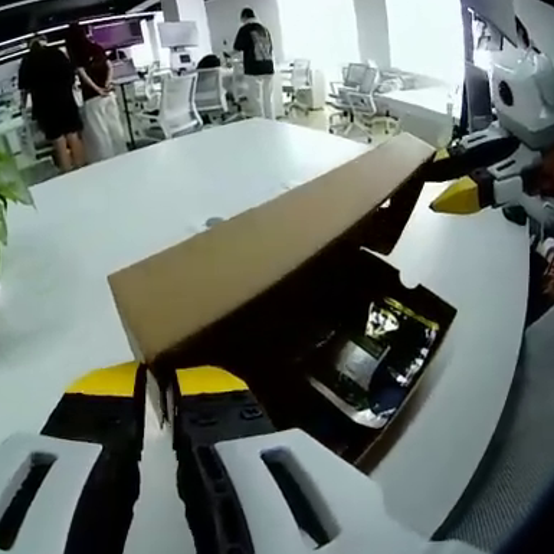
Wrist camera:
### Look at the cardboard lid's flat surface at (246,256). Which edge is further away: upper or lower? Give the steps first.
Normal (right, down, forward): x=0.22, y=-0.65, z=-0.73
Result: Upper

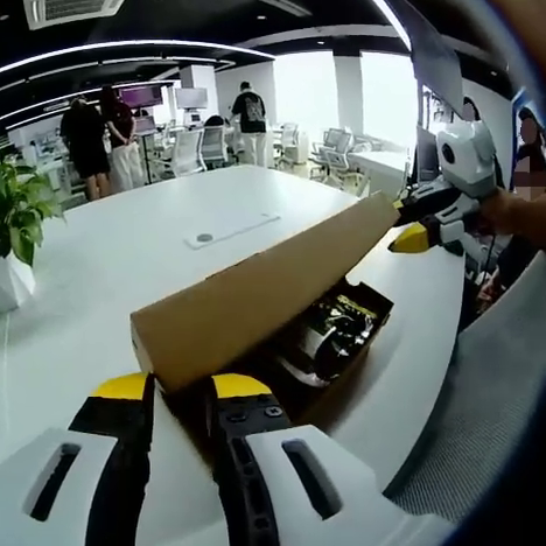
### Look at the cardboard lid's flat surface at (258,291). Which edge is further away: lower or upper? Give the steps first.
Normal (right, down, forward): x=0.40, y=-0.56, z=-0.73
Result: Upper

